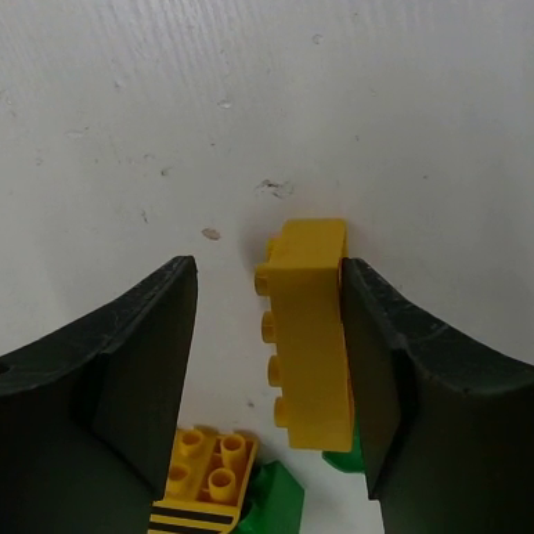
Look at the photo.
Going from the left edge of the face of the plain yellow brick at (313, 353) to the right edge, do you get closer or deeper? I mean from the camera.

closer

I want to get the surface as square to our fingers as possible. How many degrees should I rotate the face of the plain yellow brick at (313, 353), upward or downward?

turn it 28° down

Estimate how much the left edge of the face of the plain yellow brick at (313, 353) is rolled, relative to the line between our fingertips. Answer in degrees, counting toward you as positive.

-10

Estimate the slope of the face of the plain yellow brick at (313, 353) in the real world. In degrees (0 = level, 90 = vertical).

1°

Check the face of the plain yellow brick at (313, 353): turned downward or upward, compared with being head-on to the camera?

down

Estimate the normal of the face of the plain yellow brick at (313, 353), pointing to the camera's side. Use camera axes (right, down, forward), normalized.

x=-0.21, y=0.47, z=-0.86

